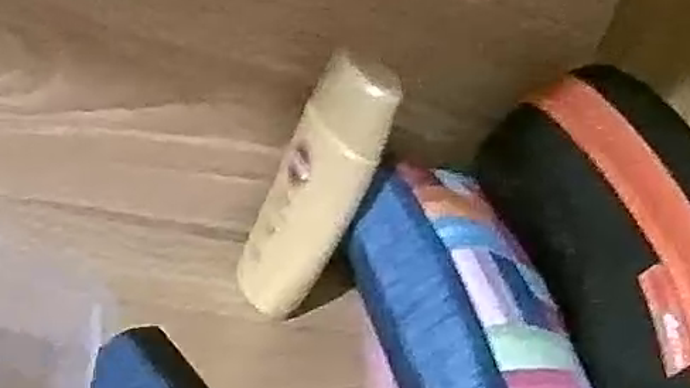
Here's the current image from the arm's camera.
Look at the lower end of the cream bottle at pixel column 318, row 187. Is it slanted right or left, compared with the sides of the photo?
left
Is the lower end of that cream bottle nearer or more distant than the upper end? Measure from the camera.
more distant
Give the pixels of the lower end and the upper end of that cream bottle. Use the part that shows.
column 255, row 308 and column 373, row 62
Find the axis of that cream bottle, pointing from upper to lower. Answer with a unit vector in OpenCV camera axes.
[-0.42, 0.79, 0.44]
